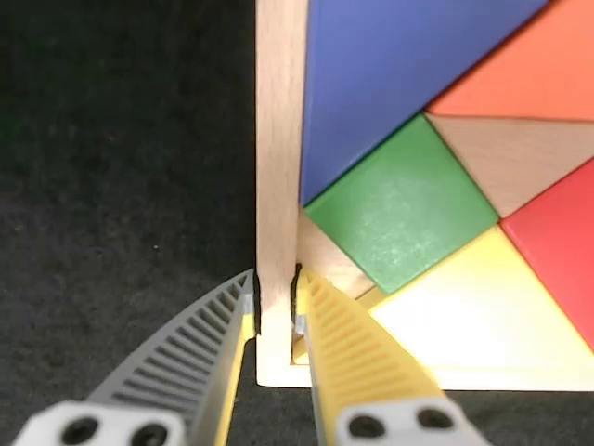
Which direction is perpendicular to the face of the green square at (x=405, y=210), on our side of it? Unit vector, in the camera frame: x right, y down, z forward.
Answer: x=0.02, y=0.46, z=-0.89
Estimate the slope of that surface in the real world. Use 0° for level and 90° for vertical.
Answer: 2 deg
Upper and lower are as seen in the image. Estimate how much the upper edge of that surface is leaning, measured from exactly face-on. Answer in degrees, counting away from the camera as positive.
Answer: -26
